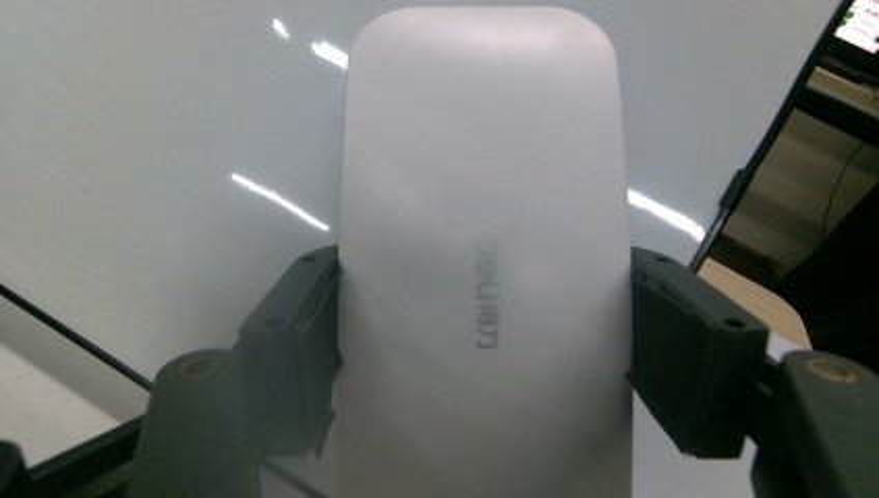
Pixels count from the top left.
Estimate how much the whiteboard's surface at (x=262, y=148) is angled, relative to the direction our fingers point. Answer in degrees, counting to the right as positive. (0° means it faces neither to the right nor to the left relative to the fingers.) -6
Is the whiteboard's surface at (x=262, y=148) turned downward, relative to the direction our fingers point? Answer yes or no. No.
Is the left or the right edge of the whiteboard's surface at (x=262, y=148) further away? Left.
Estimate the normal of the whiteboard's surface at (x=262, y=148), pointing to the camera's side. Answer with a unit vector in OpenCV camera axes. (-0.09, -0.04, -1.00)
